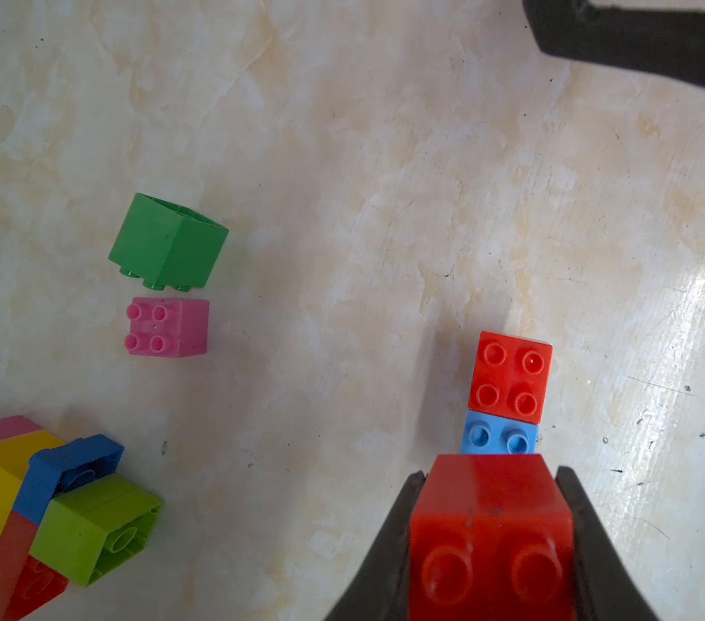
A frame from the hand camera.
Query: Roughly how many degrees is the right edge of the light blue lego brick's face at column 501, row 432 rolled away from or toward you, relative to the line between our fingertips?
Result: toward me by 5 deg
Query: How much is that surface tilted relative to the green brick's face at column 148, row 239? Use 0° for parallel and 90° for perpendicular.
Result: 8 deg
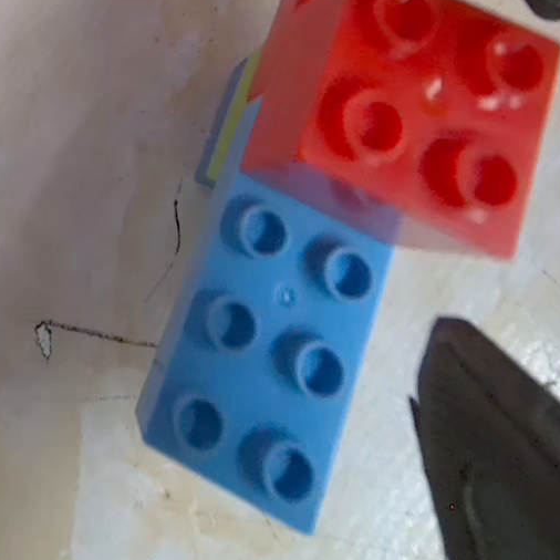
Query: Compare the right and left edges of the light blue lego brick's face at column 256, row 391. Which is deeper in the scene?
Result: the right edge
